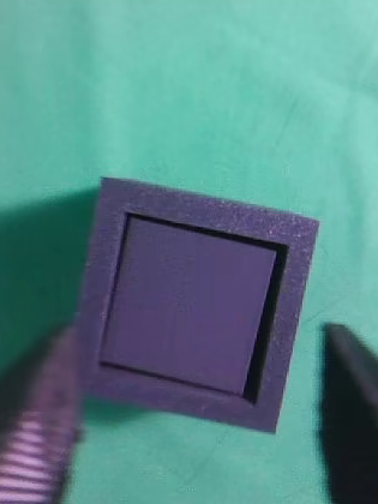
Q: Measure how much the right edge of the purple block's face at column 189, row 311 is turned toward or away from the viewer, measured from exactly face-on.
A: Toward by 3°
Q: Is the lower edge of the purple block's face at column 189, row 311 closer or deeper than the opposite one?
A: Deeper
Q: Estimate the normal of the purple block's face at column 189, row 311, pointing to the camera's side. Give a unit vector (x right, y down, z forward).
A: [-0.05, 0.13, -0.99]
